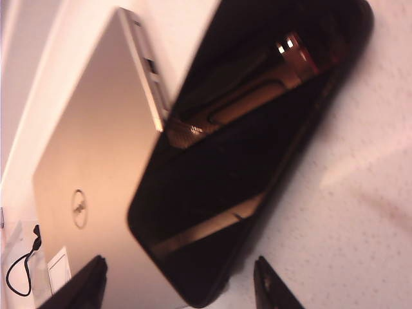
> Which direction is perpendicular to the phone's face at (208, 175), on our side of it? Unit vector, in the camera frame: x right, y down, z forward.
(-0.57, -0.07, -0.82)
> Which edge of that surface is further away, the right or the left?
the left edge
